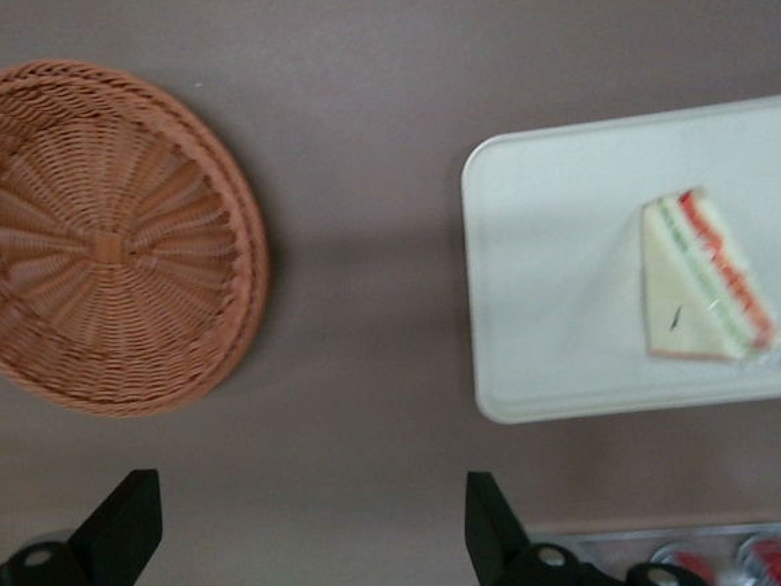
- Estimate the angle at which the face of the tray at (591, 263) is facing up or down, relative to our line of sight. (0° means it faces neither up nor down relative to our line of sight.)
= Down by 15°
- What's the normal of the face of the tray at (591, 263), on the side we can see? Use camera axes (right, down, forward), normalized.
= (0.03, 0.29, -0.96)
